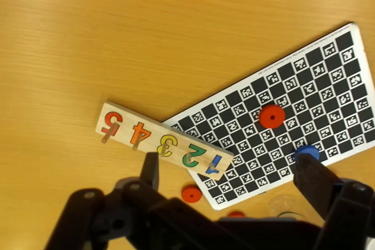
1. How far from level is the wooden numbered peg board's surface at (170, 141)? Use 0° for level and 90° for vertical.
3 degrees
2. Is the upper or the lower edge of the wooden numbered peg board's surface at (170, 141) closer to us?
the upper edge
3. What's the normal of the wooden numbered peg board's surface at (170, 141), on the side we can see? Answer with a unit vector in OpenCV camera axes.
x=-0.03, y=0.44, z=-0.90
